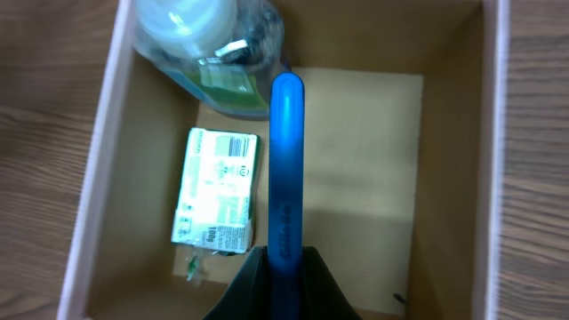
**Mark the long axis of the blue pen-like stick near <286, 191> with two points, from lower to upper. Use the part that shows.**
<286, 319> and <286, 73>

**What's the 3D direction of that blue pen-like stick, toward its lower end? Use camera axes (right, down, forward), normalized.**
x=0.00, y=1.00, z=-0.04

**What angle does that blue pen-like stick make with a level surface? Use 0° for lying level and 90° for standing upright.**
5°

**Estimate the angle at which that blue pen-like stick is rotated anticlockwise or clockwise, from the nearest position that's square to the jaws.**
0°

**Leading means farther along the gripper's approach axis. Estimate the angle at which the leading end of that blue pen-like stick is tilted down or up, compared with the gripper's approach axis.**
63° up

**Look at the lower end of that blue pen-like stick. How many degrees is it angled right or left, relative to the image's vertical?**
0°

